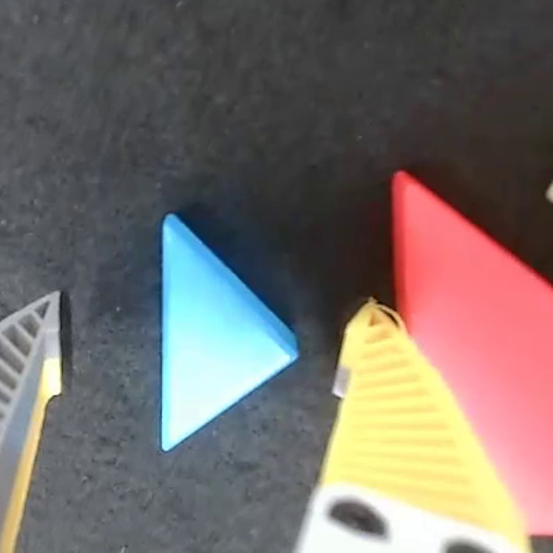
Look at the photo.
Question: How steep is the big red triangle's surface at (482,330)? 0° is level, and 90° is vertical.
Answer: 9°

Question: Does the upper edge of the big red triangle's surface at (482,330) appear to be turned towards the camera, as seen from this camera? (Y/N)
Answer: Y

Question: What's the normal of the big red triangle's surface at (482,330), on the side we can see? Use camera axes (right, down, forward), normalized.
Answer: (0.04, 0.26, -0.96)

